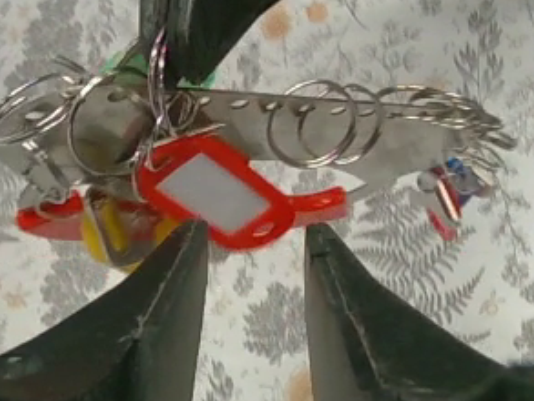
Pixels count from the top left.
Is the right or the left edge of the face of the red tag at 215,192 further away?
the right edge
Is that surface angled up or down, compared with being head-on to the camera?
down
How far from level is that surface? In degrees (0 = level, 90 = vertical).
61°
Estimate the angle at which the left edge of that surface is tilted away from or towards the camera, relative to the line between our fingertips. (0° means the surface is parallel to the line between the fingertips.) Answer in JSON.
{"direction": "towards", "degrees": 14}
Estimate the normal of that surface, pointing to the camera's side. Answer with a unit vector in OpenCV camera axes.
(0.25, 0.47, -0.84)
